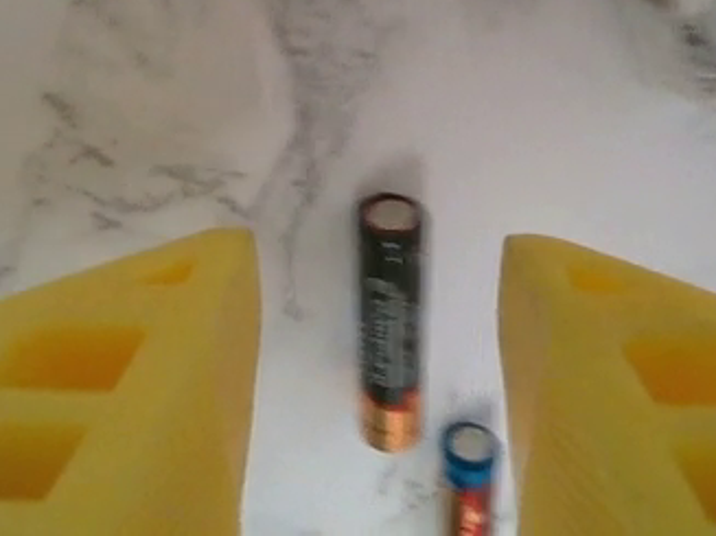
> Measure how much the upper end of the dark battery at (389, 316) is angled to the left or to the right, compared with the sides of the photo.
0 degrees.
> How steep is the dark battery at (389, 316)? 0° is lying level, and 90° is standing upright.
2 degrees.
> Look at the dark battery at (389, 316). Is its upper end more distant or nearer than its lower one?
Nearer.
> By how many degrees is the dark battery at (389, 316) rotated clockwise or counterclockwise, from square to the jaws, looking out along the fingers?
0 degrees.
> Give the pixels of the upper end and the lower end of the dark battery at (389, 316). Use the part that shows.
(390, 193) and (388, 449)
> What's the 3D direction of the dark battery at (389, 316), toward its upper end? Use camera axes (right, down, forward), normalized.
[-0.01, -0.75, -0.66]
